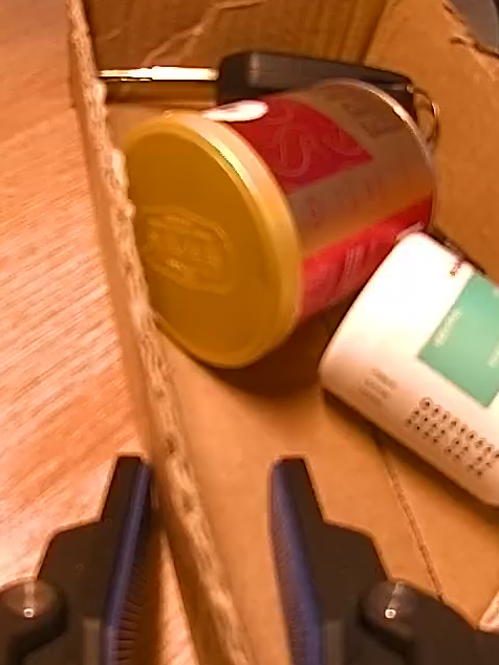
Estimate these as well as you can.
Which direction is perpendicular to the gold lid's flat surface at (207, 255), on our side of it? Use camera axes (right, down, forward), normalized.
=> (-0.61, 0.43, -0.66)
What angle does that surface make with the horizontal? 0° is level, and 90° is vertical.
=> 86°.
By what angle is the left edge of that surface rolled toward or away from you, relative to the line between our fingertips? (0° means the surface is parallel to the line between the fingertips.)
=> Away from me by 42°.
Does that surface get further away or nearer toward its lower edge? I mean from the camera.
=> Further away.
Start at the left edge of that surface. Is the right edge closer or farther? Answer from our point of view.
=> Closer.
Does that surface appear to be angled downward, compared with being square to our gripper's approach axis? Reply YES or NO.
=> YES
